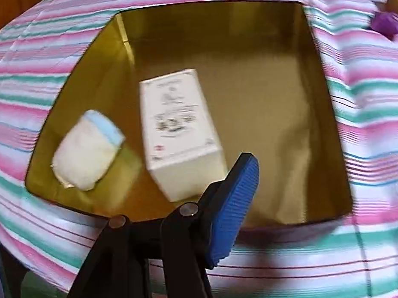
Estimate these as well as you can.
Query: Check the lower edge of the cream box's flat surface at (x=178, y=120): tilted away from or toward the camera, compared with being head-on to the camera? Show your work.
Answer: Normal (right, down, forward): x=-0.19, y=-0.60, z=-0.77
Result: toward the camera
